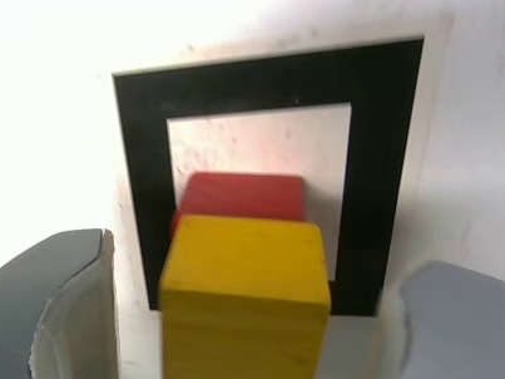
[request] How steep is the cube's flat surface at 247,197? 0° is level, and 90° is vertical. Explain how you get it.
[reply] Normal (right, down, forward): (0.07, -0.91, -0.40)
Up: (-0.02, 0.42, -0.91)
Result: 89°
